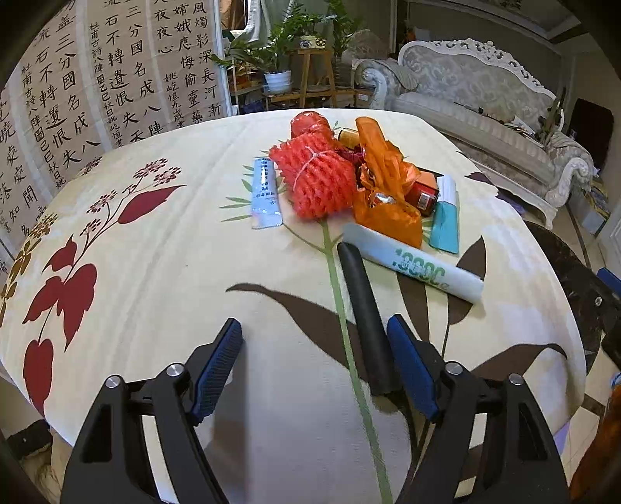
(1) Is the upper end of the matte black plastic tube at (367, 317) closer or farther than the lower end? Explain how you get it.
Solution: Ends: upper (345, 241); lower (386, 394)
Axis, lower to upper (right, down, forward): (-0.12, -0.74, 0.66)
Result: farther
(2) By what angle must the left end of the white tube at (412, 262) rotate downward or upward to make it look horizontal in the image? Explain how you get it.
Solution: Ends: left (341, 231); right (482, 296)
Result: turn it 25° downward
